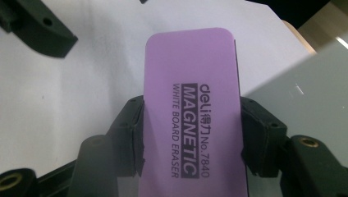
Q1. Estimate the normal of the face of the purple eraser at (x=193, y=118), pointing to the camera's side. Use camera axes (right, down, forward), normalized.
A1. (-0.18, -0.23, -0.96)

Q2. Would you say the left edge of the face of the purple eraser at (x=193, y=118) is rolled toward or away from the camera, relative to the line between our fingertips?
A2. Away

